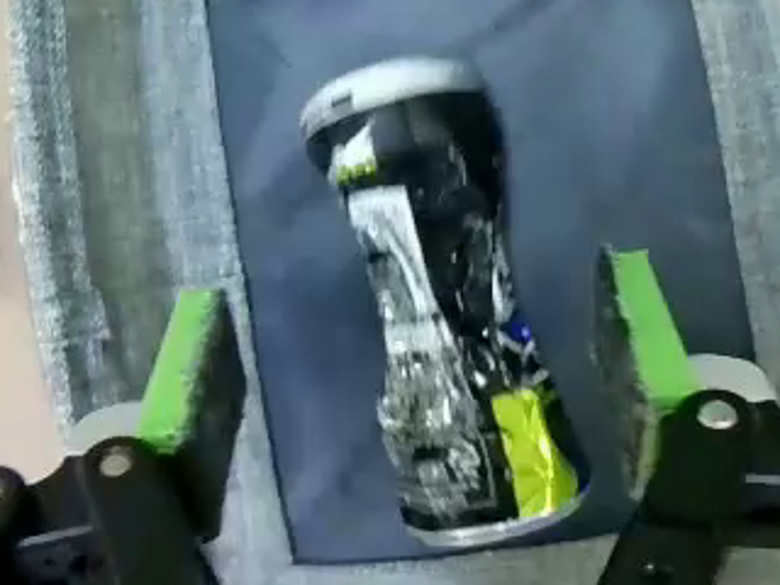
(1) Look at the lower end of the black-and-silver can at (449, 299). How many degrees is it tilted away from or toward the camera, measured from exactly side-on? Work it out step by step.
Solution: Ends: lower (497, 541); upper (400, 58)
Axis, upper to lower (right, down, forward): (0.19, 0.98, 0.05)
Result: 4° away.
